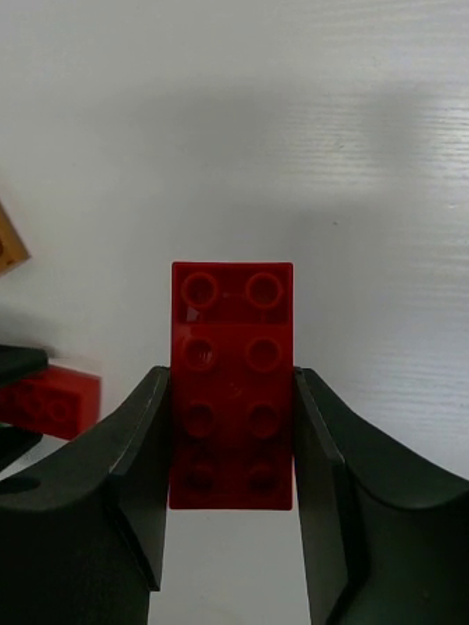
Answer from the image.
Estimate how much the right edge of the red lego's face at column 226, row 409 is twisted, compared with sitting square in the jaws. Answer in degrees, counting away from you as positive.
0
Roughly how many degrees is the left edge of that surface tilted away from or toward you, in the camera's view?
away by 2°
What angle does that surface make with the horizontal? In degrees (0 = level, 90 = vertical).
22°
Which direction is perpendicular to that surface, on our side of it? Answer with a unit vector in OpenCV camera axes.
x=-0.01, y=0.02, z=-1.00
